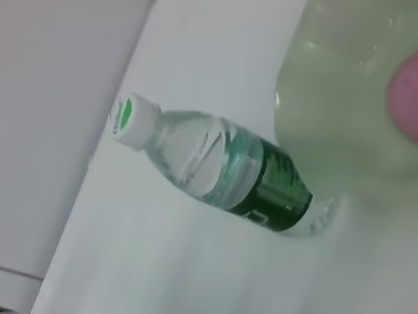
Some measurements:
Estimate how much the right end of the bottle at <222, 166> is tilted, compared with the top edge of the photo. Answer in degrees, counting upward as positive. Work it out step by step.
Ends: right <326, 227>; left <115, 103>
Result: -30
